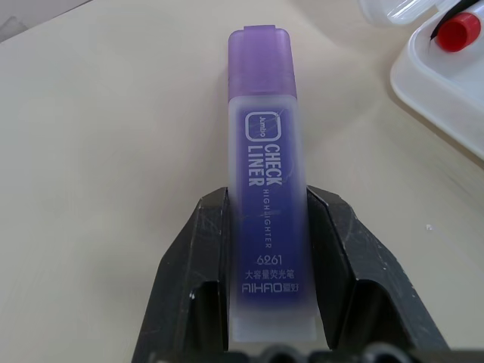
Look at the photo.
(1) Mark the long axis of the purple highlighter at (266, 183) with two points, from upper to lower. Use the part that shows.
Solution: (260, 25) and (272, 341)
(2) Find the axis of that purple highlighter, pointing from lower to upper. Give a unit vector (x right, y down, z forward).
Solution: (0.00, -0.93, 0.36)
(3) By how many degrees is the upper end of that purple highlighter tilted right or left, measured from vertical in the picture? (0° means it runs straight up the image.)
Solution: 2 degrees left
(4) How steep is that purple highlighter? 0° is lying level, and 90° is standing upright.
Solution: 1 degree
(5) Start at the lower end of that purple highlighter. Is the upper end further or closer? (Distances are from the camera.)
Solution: further
